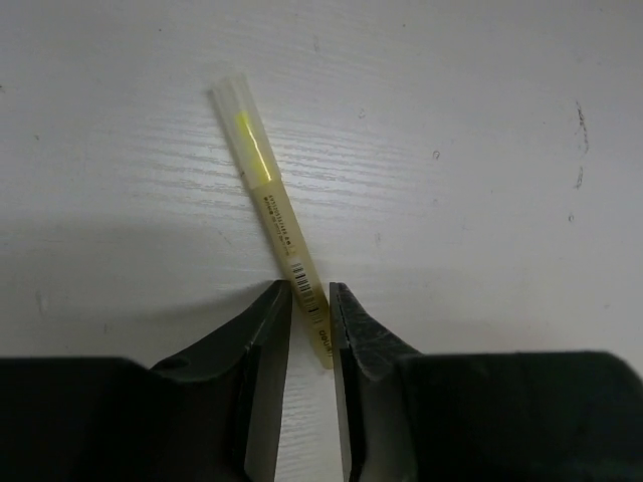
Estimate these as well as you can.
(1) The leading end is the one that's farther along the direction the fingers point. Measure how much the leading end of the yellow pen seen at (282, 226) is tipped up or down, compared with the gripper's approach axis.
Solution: Up by 47 deg.
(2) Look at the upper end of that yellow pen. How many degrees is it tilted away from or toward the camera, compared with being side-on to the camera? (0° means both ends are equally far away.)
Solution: Toward by 3 deg.
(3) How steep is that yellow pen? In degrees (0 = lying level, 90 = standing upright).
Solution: 3 deg.
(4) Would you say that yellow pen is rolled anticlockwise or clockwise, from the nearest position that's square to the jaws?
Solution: Anticlockwise.
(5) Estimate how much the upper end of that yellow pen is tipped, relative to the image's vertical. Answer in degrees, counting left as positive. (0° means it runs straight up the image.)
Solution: 22
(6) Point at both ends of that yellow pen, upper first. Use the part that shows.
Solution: (224, 77) and (337, 365)
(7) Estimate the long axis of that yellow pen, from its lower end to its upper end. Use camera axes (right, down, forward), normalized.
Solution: x=-0.35, y=-0.93, z=-0.12
